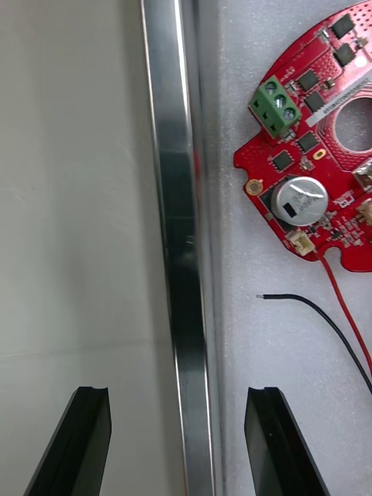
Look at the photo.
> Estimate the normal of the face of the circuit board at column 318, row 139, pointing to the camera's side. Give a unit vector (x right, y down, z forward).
x=-0.11, y=0.19, z=-0.98
